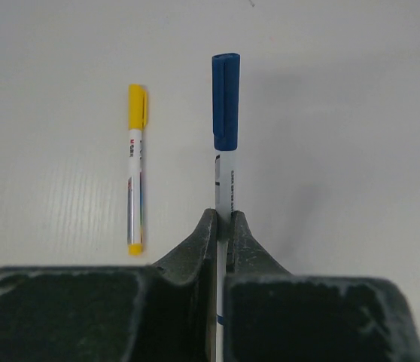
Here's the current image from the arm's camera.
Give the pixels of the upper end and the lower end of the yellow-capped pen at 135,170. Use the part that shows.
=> 137,84 and 134,255
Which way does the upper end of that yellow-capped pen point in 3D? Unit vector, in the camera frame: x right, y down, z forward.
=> [-0.05, -0.96, 0.28]
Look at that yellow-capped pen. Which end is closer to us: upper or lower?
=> the lower end
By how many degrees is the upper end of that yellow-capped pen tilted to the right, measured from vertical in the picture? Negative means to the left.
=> 1
